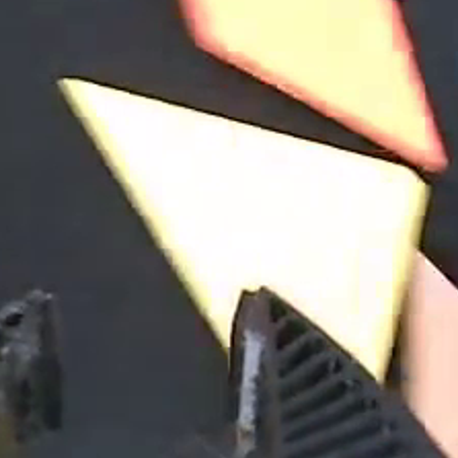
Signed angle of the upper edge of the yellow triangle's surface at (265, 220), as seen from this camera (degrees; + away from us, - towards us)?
2
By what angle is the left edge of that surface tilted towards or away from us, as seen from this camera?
10° towards us.
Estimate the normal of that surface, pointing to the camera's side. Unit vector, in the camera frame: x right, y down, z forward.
[0.13, -0.03, -0.99]
